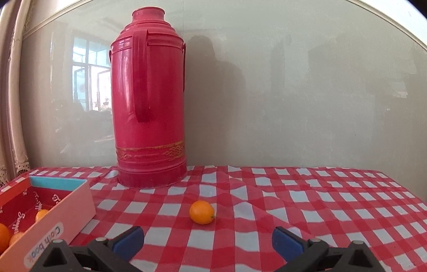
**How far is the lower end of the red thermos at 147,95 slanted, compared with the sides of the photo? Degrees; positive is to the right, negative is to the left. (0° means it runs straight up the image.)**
1

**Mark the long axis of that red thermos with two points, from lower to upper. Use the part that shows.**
153,186 and 151,6

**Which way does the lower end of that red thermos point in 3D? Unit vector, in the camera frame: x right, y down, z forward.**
(-0.04, 0.97, 0.25)

